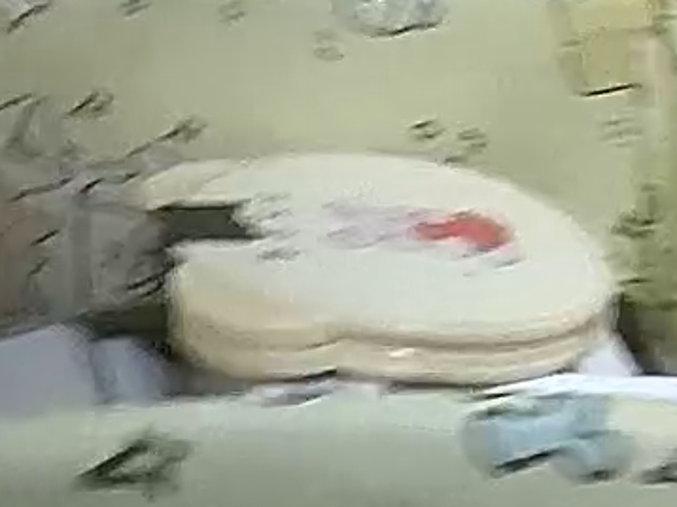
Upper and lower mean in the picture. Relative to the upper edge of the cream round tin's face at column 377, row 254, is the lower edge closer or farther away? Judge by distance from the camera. Closer
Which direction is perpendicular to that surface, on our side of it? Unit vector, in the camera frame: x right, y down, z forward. x=0.06, y=-0.89, z=-0.46
